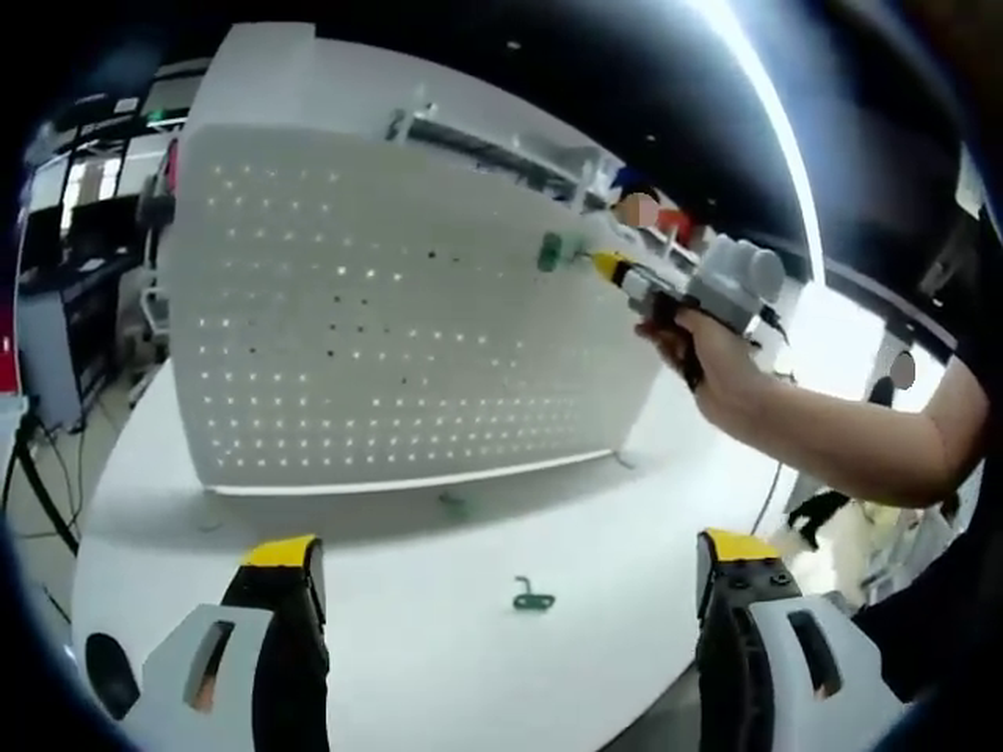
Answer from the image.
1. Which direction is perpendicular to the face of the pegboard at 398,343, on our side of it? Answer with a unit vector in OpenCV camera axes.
x=0.49, y=0.46, z=-0.74
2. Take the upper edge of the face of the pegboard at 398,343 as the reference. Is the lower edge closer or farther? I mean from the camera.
farther
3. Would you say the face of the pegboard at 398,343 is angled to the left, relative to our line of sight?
nope
